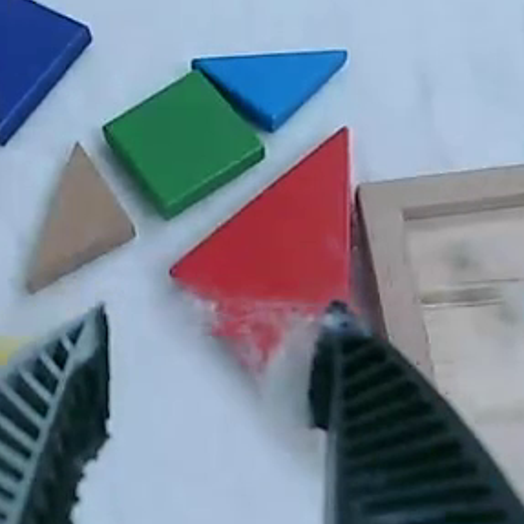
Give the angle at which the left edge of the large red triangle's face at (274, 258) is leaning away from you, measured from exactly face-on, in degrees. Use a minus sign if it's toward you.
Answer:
2
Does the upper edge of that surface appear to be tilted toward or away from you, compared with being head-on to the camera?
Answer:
Away from me
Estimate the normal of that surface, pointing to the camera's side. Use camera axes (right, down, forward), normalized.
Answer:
[-0.05, -0.31, -0.95]
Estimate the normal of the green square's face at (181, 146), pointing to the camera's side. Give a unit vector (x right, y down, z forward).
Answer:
[-0.04, -0.32, -0.95]
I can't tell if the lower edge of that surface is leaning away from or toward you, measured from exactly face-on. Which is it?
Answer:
Toward me
